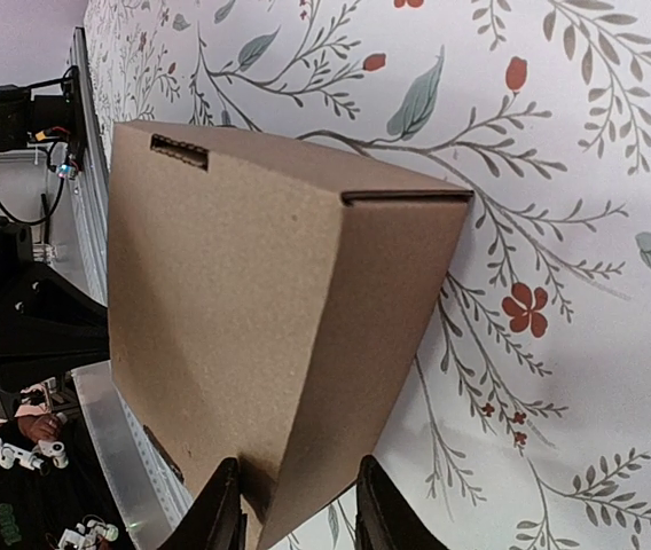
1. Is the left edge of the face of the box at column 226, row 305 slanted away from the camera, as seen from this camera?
Yes
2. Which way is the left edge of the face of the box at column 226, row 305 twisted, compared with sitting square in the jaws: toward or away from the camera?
Away from the camera
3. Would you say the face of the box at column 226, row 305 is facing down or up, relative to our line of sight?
Down
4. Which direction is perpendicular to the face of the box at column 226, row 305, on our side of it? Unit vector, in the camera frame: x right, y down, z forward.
x=-0.64, y=0.15, z=-0.76
